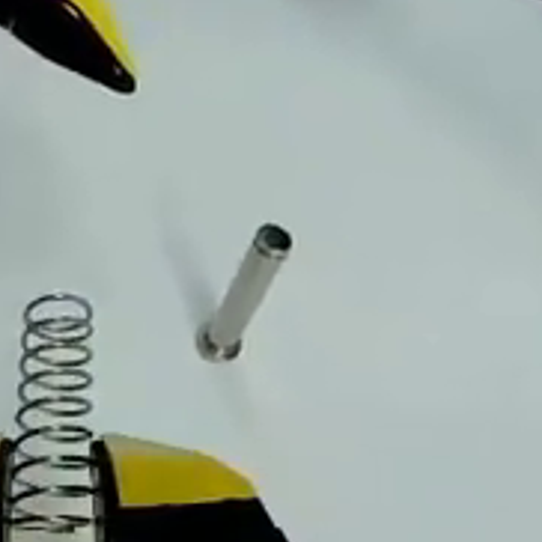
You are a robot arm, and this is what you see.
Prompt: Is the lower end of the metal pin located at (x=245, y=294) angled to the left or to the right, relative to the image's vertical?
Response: left

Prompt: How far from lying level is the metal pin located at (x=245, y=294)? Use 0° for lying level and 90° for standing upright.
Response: 86 degrees

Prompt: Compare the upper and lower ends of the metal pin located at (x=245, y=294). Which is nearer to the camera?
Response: upper

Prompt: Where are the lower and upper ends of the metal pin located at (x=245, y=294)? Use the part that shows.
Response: (x=207, y=359) and (x=281, y=227)

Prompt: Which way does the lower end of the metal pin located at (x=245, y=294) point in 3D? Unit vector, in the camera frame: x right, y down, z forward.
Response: [-0.39, 0.69, 0.61]

